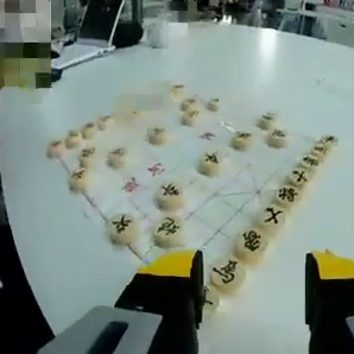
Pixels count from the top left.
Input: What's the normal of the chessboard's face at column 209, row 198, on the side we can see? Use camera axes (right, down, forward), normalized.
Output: x=-0.12, y=-0.74, z=-0.66
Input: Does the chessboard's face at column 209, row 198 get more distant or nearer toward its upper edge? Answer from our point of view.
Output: More distant.
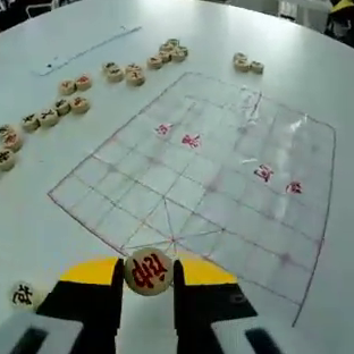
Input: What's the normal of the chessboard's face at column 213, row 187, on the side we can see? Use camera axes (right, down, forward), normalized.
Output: x=0.04, y=-0.60, z=-0.80
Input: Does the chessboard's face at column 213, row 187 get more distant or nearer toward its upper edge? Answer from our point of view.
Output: More distant.
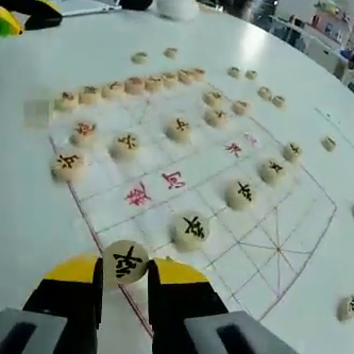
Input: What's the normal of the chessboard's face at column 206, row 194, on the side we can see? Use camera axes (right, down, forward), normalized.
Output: x=0.25, y=-0.60, z=-0.76
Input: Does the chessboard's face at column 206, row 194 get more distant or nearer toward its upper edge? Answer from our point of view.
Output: More distant.
